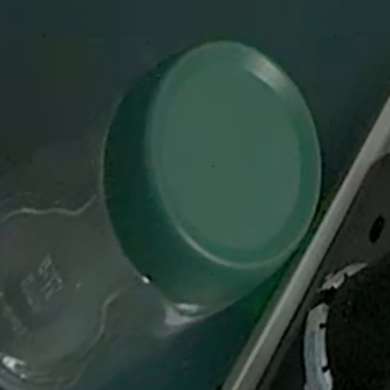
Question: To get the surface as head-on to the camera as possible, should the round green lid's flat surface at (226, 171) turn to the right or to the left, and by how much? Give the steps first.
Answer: Normal (right, down, forward): (0.59, -0.32, -0.74)
Result: Turn it 40° left

